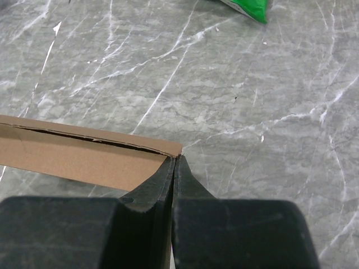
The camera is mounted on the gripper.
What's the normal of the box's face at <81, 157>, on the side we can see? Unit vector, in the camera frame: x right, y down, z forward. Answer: [-0.07, -0.35, -0.94]
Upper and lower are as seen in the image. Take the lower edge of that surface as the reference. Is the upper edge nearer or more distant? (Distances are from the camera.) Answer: More distant.
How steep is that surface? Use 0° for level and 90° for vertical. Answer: 4 degrees.
